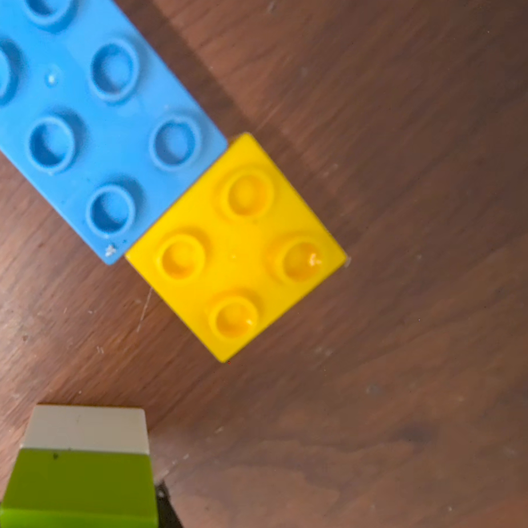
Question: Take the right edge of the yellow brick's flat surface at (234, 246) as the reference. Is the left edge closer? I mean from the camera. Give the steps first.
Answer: Normal (right, down, forward): x=0.35, y=0.15, z=-0.93
Result: Yes

